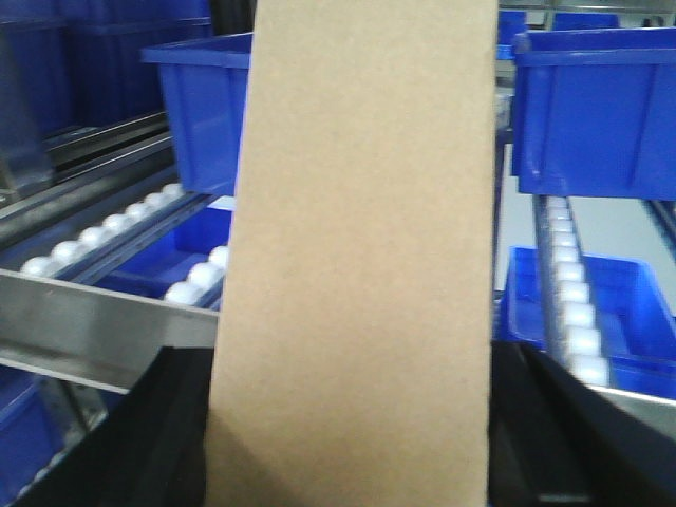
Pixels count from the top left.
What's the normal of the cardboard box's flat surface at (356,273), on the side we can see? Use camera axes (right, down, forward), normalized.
(-0.08, -0.10, -0.99)
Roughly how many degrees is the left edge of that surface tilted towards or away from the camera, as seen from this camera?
away by 3°
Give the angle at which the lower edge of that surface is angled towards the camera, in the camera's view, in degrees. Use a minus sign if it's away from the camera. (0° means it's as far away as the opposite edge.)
4
